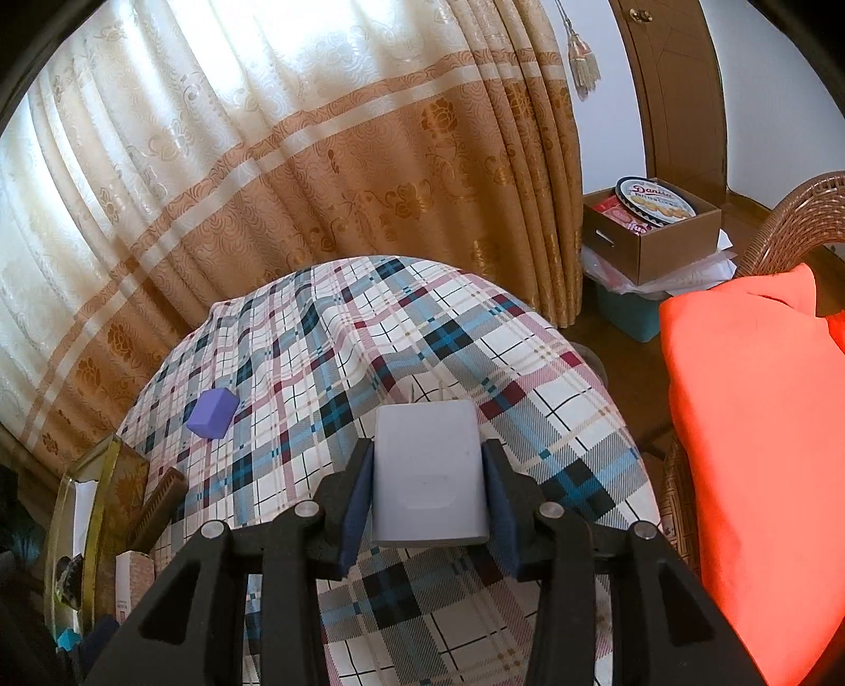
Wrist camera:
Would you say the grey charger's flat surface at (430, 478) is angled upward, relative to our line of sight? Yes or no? Yes
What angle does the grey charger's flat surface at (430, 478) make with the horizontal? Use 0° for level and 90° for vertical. 19°
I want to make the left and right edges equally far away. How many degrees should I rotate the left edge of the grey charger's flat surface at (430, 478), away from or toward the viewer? Turn it toward the viewer by 5°
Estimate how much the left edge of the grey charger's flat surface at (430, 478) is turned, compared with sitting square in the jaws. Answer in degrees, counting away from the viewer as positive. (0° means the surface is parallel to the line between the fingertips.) 6
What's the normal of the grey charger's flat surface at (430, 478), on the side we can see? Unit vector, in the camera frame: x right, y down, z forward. [-0.11, -0.61, -0.78]
